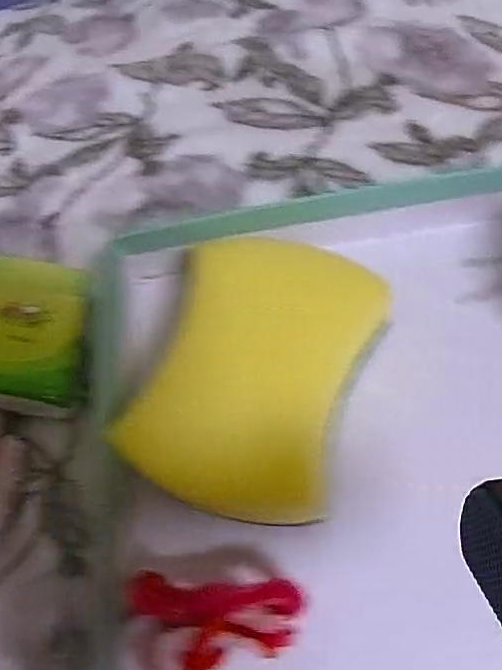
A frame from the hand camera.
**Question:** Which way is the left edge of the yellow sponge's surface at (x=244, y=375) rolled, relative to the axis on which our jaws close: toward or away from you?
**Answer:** away

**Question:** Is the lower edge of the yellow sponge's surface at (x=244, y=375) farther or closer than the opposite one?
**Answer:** closer

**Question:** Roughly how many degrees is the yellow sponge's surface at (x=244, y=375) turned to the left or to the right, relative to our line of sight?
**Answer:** left by 12 deg

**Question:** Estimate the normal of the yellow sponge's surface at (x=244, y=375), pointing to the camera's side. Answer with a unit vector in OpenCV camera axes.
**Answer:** x=-0.19, y=-0.44, z=-0.88

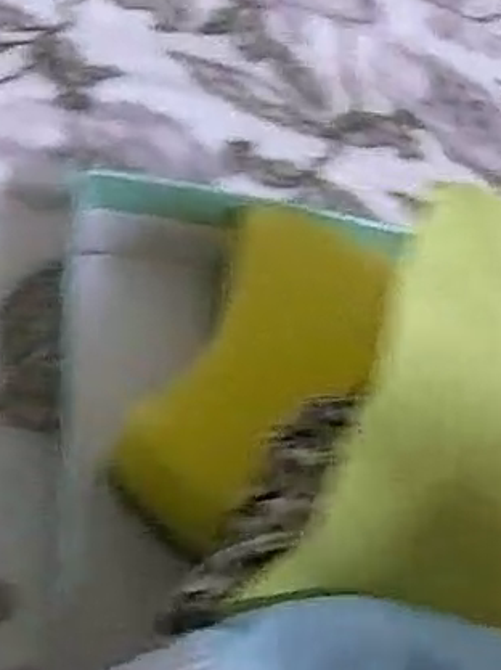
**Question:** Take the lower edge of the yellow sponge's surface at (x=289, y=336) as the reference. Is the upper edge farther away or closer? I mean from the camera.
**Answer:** farther away

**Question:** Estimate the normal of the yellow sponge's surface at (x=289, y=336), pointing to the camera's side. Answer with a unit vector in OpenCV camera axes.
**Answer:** x=0.30, y=-0.60, z=-0.74

